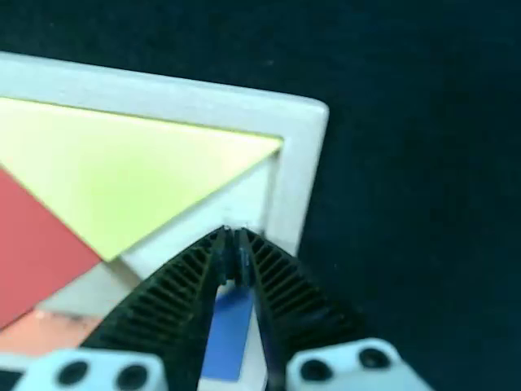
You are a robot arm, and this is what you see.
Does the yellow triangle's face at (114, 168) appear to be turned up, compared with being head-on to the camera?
no
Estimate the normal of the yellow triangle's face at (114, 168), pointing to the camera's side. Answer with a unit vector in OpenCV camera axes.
(-0.04, 0.44, -0.90)
